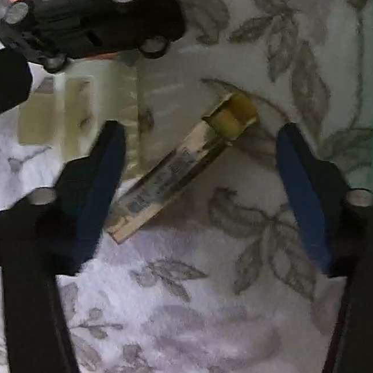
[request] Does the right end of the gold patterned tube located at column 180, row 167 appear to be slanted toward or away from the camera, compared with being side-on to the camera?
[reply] Toward.
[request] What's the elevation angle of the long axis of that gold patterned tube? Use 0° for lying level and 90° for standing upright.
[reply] 3°.
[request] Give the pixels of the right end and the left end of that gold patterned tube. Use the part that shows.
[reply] column 251, row 97 and column 107, row 233
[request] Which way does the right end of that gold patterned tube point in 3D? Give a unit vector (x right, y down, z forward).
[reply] x=0.70, y=-0.67, z=-0.23
